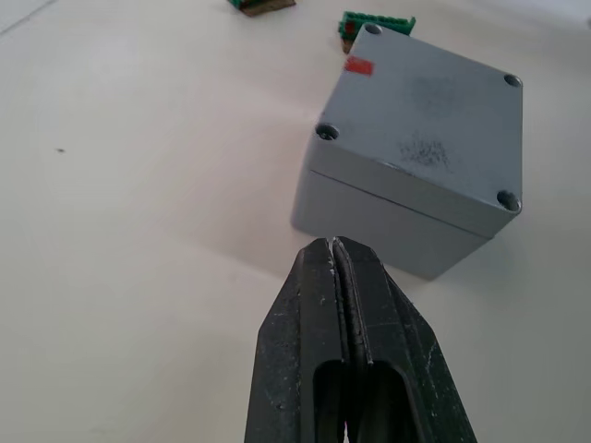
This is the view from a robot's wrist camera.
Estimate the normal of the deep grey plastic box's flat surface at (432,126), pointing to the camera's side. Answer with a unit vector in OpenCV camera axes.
[0.16, -0.52, -0.84]
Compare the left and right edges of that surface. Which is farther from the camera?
Right.
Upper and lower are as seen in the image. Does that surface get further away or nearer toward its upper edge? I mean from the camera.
Further away.
